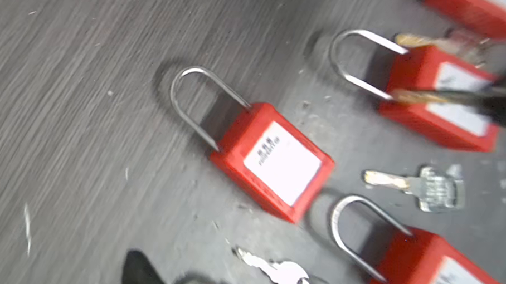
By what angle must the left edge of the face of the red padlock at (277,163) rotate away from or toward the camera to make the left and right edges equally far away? Turn it away from the camera by 31 degrees.
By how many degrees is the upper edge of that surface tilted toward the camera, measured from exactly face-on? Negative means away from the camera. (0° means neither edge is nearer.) 4
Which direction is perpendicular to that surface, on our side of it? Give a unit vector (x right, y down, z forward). [0.47, 0.02, -0.88]
